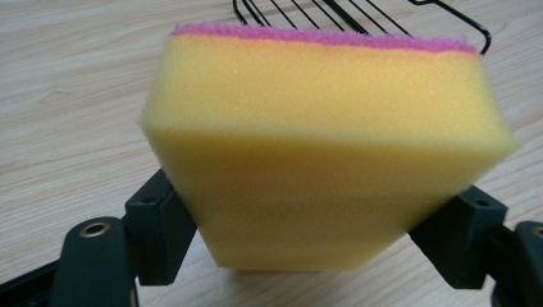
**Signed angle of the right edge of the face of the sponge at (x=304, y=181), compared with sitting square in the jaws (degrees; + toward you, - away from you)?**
2

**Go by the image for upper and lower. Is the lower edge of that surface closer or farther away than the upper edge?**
Farther away

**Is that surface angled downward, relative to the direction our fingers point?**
Yep

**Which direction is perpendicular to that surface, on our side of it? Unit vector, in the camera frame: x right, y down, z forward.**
(-0.03, 0.82, -0.57)

